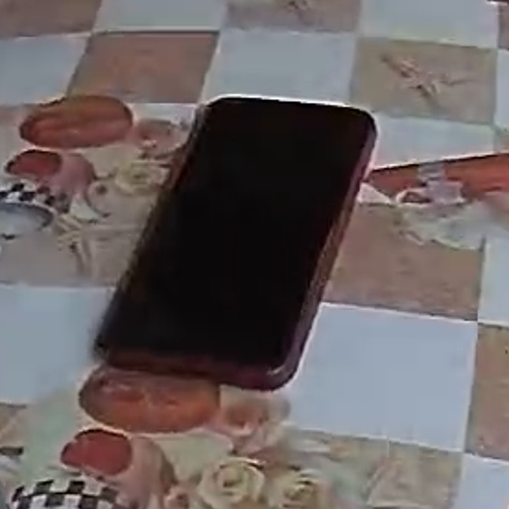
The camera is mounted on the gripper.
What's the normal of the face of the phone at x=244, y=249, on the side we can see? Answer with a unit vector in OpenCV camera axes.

x=-0.13, y=-0.70, z=-0.70

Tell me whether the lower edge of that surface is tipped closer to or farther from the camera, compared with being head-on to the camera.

closer

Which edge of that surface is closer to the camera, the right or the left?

right

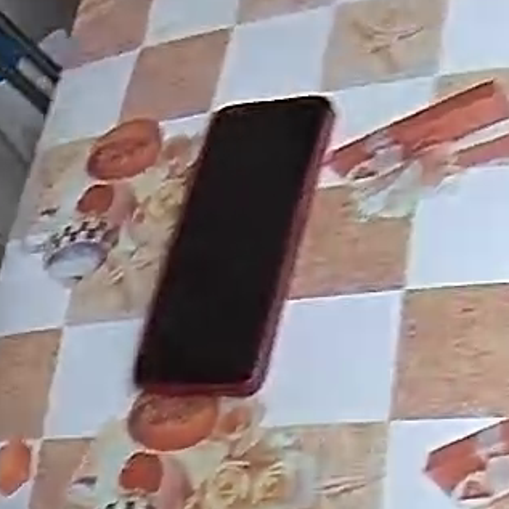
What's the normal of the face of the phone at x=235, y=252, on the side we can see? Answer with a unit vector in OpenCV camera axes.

x=-0.47, y=-0.46, z=-0.76

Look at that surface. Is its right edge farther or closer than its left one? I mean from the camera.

closer

